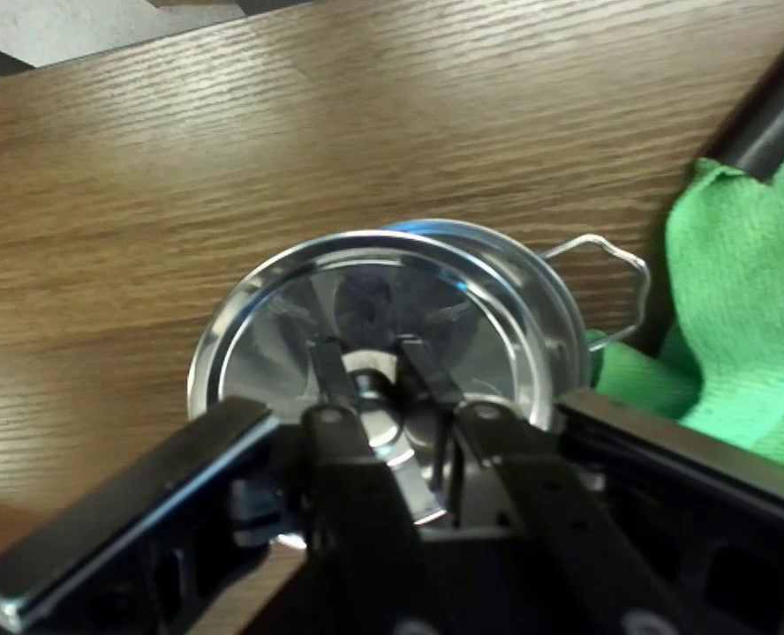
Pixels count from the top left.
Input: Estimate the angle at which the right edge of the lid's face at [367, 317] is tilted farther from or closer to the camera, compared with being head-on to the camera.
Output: Farther from the camera by 1°
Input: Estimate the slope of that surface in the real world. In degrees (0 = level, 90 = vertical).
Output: 5°
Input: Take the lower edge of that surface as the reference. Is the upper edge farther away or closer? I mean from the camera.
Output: Closer
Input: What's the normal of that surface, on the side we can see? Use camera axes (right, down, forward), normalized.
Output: [0.06, 0.22, -0.97]
